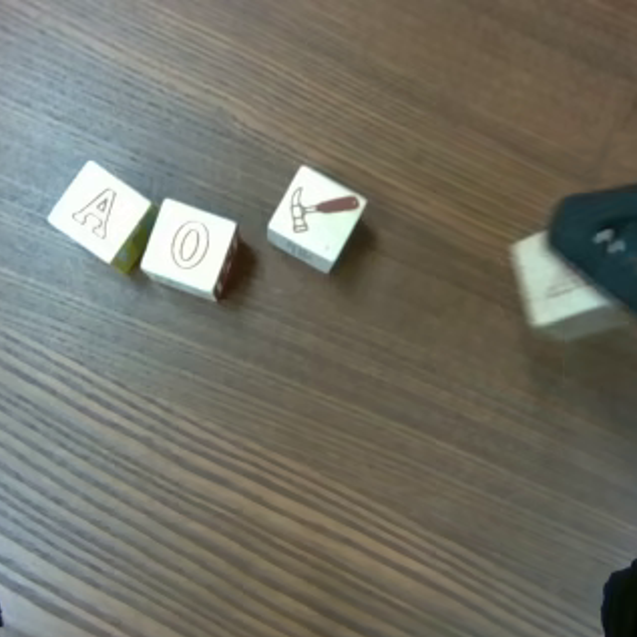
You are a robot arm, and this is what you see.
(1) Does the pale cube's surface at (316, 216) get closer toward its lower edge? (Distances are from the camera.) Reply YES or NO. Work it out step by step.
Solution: Normal (right, down, forward): [0.06, -0.08, -1.00]
Result: YES
